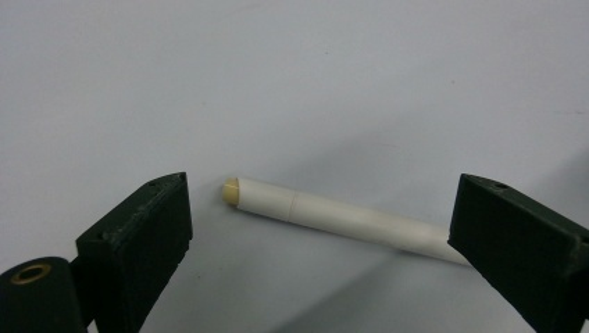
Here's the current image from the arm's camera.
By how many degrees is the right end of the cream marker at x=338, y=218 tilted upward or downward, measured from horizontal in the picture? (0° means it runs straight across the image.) 14° down
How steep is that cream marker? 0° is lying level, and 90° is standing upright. 0°
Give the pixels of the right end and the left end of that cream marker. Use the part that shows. x=471, y=251 and x=222, y=188
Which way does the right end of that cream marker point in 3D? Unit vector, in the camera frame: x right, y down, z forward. (0.97, 0.23, -0.10)
